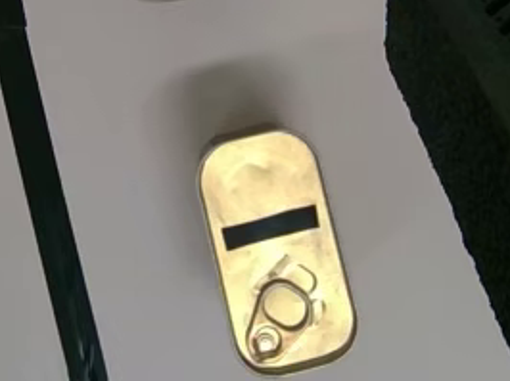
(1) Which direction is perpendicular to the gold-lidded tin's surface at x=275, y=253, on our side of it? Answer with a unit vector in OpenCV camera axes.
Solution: [0.08, 0.19, -0.98]
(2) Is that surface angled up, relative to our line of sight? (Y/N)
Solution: N
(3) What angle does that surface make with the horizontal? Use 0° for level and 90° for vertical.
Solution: 2 deg.
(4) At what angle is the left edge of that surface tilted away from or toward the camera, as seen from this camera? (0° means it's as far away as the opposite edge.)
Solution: 6 deg toward the camera.
